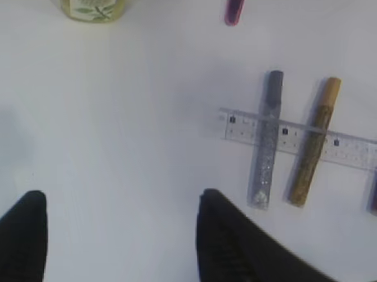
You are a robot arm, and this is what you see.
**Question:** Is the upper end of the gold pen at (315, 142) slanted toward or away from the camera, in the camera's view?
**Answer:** Away

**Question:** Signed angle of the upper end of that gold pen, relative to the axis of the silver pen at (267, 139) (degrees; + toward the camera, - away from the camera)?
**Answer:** -4

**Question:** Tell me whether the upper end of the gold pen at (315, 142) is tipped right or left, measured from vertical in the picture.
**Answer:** Right

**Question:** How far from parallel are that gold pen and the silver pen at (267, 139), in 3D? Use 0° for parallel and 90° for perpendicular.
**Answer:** 11 deg

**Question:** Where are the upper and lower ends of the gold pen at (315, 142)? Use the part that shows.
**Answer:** (336, 77) and (294, 205)

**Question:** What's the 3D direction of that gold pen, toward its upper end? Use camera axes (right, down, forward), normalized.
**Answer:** x=0.36, y=-0.90, z=0.24

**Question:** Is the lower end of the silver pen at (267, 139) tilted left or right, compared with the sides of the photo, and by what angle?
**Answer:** Left by 8 deg

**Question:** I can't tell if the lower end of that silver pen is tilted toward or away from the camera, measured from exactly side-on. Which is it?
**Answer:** Toward

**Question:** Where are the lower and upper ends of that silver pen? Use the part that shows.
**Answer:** (258, 208) and (277, 70)

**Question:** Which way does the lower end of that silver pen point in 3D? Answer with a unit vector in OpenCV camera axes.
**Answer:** x=-0.19, y=0.96, z=-0.22

